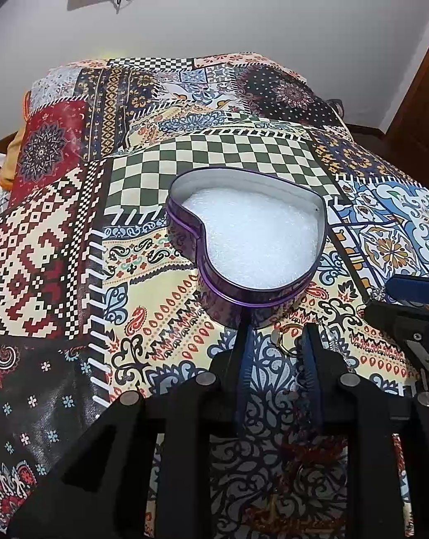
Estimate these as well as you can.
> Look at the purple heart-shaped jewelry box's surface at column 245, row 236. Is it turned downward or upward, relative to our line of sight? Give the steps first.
Normal (right, down, forward): x=0.11, y=-0.62, z=-0.78
Result: upward
